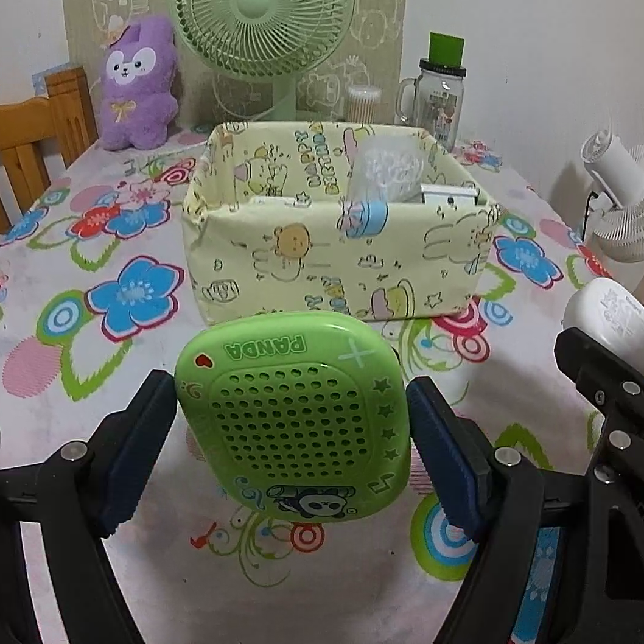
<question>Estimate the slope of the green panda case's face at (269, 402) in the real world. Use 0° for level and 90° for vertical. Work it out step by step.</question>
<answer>Normal (right, down, forward): [-0.10, 0.39, -0.92]
Up: [0.06, -0.67, -0.74]
Result: 66 degrees</answer>
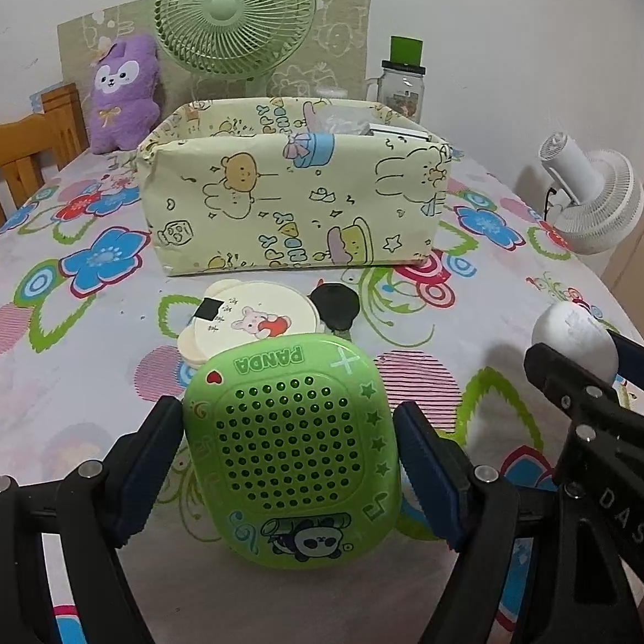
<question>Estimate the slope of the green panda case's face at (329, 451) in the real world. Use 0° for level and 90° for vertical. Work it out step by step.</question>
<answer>Normal (right, down, forward): [-0.02, -0.19, -0.98]
Up: [0.08, -0.69, -0.72]
Result: 33 degrees</answer>
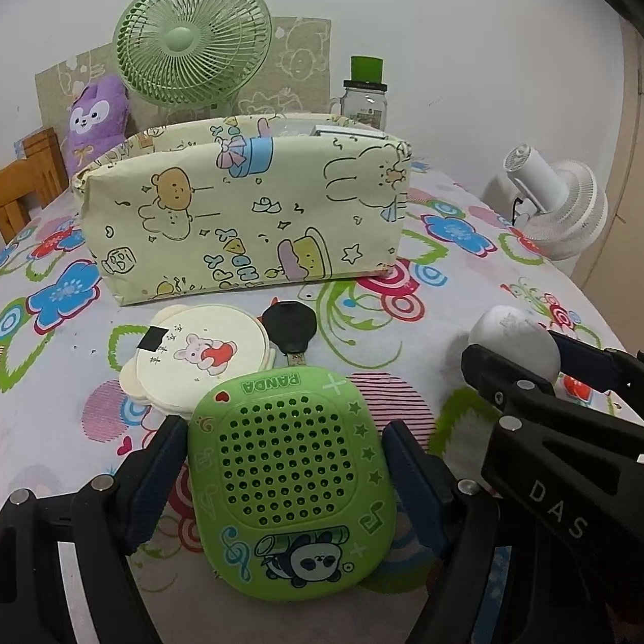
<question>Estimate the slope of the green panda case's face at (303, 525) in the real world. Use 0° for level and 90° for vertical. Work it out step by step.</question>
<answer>Normal (right, down, forward): [0.06, -0.61, -0.79]
Up: [0.06, -0.72, -0.69]
Result: 8 degrees</answer>
